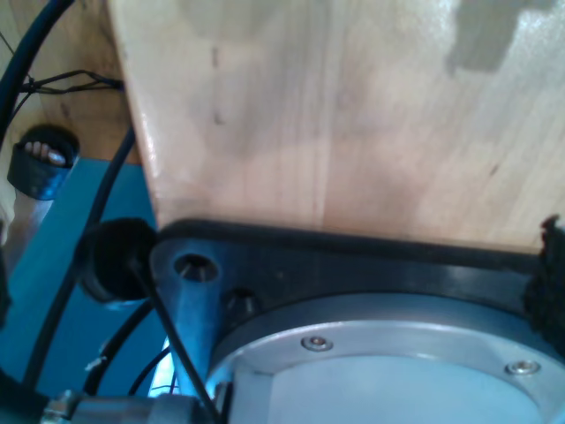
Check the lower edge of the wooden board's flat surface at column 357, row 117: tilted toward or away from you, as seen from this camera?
Away from me
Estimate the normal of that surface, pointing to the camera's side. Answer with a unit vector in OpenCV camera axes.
[-0.12, 0.71, -0.70]
